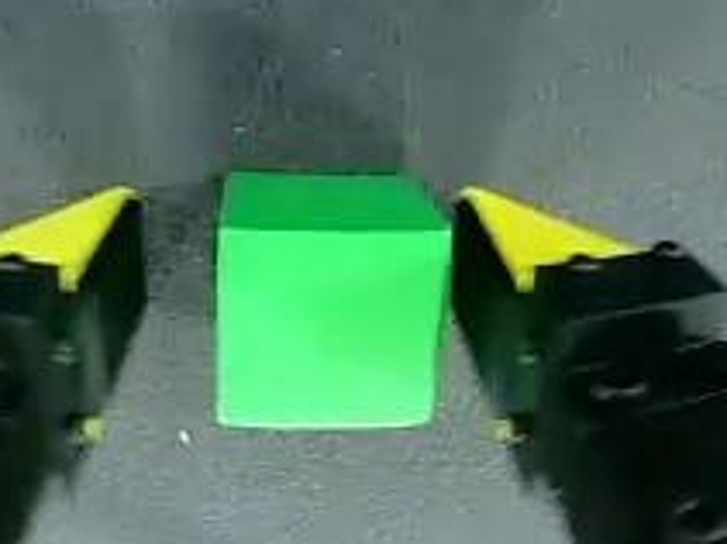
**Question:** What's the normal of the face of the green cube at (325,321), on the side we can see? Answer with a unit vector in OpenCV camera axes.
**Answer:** (0.13, 0.36, -0.92)

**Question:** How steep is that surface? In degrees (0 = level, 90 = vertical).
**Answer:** 1 degree

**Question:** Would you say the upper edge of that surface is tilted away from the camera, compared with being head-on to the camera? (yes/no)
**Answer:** no

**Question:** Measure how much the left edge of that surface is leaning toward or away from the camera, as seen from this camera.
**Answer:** 5 degrees toward the camera

